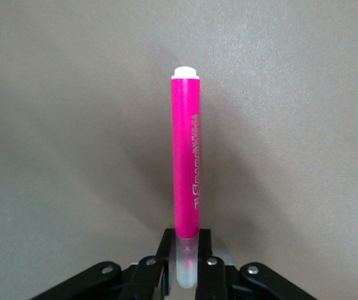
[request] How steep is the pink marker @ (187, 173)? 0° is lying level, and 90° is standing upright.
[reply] 3 deg
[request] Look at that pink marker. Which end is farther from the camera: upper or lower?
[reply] the lower end
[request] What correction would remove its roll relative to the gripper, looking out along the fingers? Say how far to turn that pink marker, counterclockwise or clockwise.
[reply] turn it 2 deg counterclockwise
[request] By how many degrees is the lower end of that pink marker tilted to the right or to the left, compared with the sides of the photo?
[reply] 0 deg
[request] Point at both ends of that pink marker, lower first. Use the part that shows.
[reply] (188, 287) and (186, 66)
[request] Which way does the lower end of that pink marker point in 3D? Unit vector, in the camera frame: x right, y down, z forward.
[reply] x=0.02, y=0.96, z=0.27
